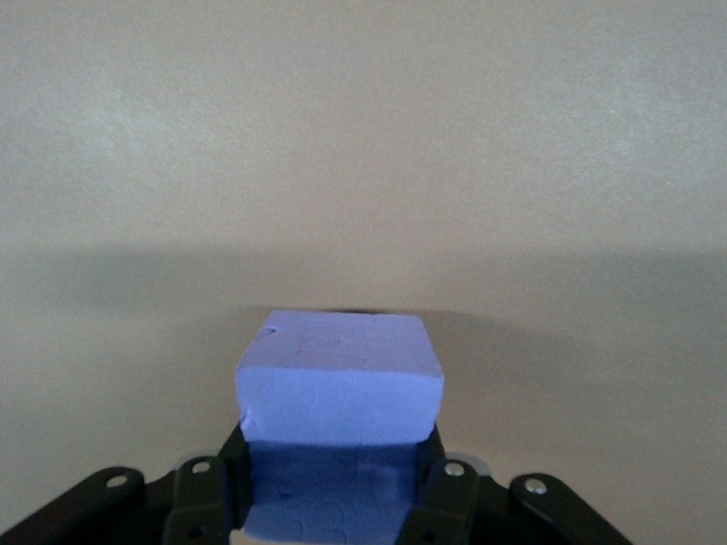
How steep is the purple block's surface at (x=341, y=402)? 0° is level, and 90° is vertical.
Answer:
6 degrees
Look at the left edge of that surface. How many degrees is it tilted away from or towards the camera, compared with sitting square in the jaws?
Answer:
1 degree towards the camera
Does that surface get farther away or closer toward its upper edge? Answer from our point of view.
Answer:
Closer
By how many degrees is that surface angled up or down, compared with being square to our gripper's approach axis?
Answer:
8 degrees down
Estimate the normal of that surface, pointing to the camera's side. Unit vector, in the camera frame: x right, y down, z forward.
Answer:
(0.02, 0.21, -0.98)
